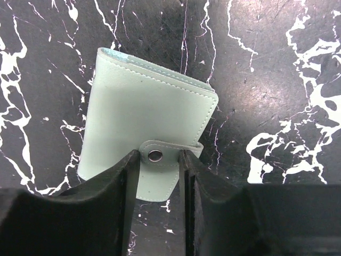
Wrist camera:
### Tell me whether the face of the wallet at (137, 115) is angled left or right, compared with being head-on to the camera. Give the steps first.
Normal (right, down, forward): [-0.09, 0.50, -0.86]
Result: left

